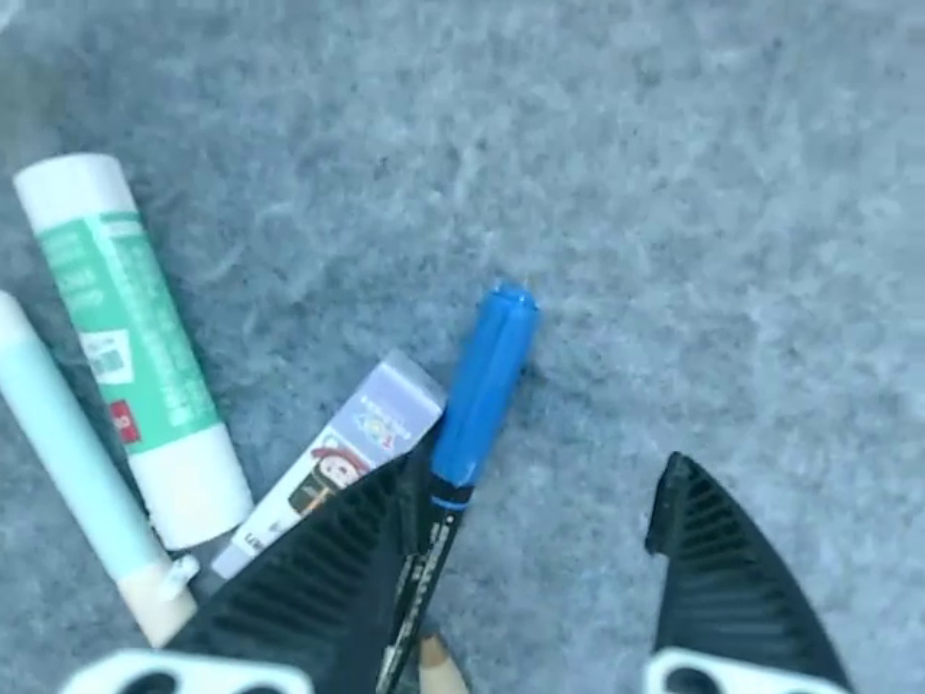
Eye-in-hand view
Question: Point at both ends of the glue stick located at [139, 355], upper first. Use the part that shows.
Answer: [54, 157] and [217, 535]

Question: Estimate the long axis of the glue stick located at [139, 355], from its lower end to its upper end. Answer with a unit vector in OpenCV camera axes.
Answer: (-0.35, -0.93, -0.10)

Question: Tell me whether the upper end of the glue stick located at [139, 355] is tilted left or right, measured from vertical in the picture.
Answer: Left

